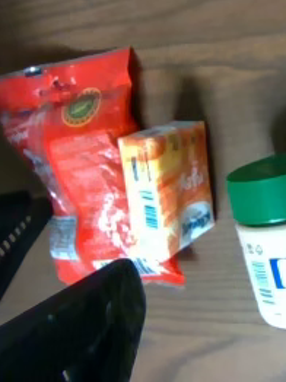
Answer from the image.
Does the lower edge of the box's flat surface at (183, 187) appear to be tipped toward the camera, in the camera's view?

No

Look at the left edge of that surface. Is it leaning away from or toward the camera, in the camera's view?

Toward the camera

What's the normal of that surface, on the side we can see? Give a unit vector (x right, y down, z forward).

[0.68, 0.13, -0.72]

